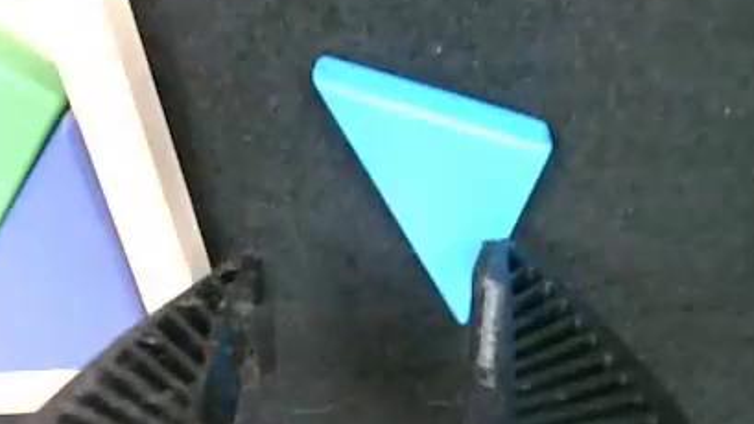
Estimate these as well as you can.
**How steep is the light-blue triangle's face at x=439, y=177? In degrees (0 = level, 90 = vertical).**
3°.

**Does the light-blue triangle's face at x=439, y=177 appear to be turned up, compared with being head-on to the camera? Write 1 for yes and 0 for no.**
0

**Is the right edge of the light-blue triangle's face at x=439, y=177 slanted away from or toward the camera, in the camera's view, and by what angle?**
1° toward the camera.

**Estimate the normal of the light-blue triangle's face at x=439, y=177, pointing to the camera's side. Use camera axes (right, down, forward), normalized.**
x=-0.07, y=0.55, z=-0.83

